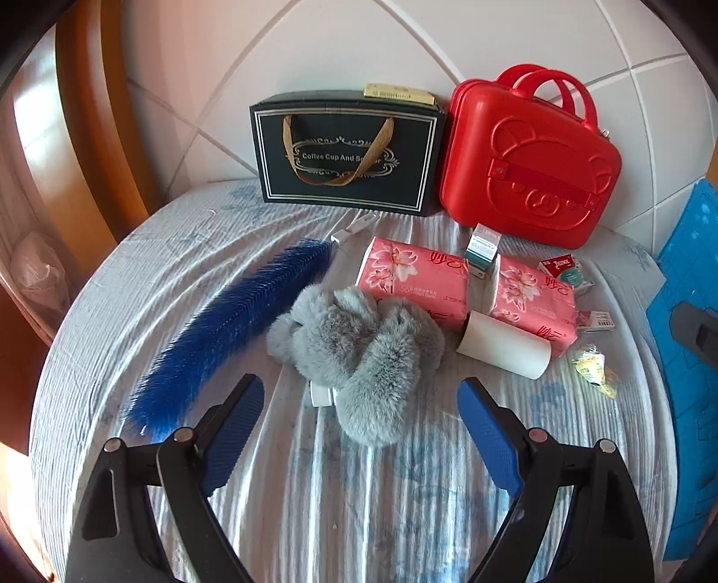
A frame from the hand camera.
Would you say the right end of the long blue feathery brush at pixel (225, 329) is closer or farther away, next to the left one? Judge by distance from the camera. farther away
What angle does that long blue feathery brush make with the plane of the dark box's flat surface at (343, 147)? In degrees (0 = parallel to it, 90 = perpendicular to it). 66 degrees
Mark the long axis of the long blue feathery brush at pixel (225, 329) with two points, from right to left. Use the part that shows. (326, 238) and (134, 427)
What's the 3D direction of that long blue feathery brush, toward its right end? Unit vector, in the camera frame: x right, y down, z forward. (0.53, -0.61, 0.59)
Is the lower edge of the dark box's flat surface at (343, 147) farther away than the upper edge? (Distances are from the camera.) yes
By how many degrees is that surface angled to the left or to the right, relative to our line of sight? to the left by 11 degrees
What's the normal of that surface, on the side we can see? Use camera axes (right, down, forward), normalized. (-0.14, 0.75, -0.64)
